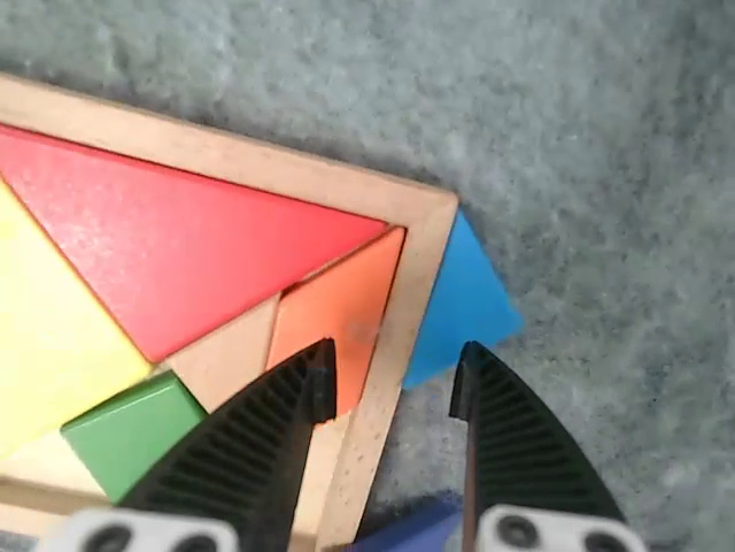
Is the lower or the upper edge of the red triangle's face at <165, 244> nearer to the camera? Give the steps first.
Normal (right, down, forward): x=0.02, y=0.29, z=-0.96
Result: Upper.
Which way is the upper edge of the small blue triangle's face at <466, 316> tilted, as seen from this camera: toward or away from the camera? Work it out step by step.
Normal (right, down, forward): x=-0.01, y=0.31, z=-0.95
Result: Toward.
